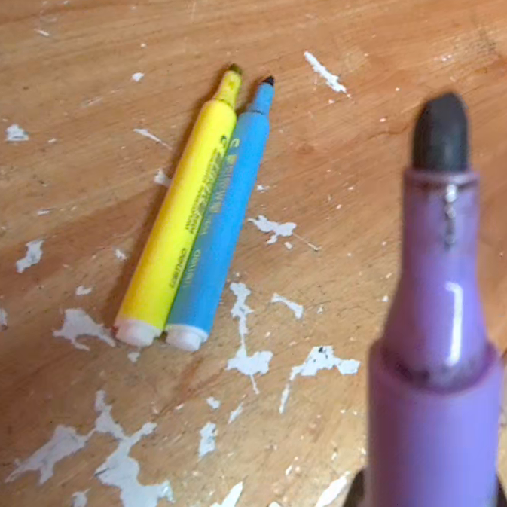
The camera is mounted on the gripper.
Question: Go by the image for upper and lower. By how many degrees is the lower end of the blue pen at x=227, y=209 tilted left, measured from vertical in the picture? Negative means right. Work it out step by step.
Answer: Ends: lower x=182, y=349; upper x=269, y=76
Result: 18

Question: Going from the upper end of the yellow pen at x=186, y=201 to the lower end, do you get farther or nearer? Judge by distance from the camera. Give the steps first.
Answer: Ends: lower x=133, y=345; upper x=237, y=66
Axis, upper to lower (right, down, forward): (-0.25, 0.90, -0.36)
Result: nearer

